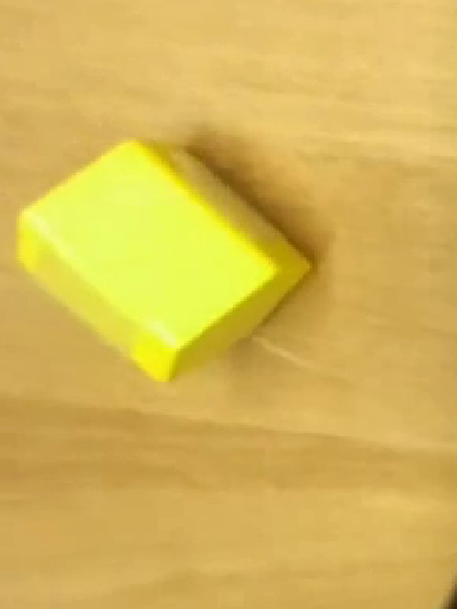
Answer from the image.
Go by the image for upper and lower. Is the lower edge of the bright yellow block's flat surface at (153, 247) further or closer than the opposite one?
Closer
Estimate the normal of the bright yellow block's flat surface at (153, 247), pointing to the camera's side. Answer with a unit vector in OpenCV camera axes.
x=-0.14, y=-0.14, z=-0.98
